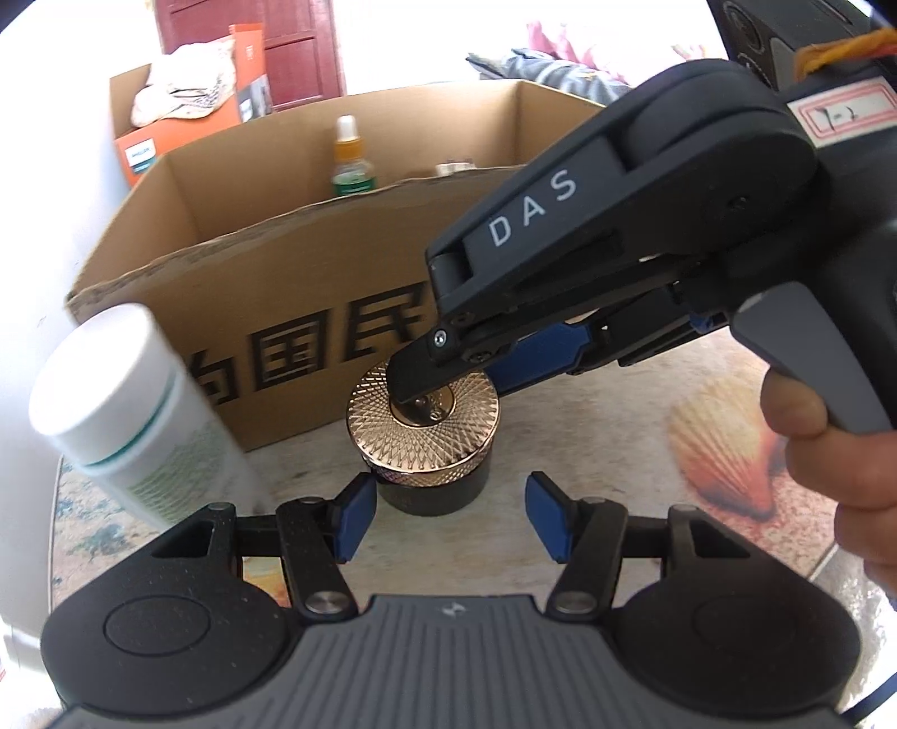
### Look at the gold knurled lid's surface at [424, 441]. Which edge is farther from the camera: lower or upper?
Upper.

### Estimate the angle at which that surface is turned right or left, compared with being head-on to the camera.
Left by 7°.

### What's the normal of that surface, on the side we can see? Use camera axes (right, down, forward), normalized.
(-0.05, -0.67, -0.74)

